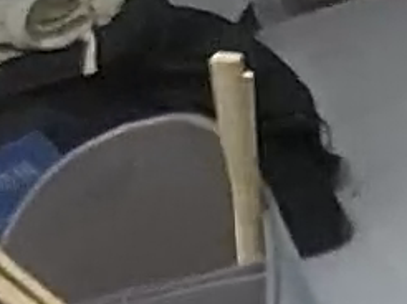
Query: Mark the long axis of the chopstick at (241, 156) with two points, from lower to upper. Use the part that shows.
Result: (254, 262) and (227, 50)
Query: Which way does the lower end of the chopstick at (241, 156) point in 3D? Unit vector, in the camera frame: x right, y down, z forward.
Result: (0.13, 0.89, 0.44)
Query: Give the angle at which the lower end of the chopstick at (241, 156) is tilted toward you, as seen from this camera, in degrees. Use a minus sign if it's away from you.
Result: -27
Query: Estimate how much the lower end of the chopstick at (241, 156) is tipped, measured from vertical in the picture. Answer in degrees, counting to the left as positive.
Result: -7
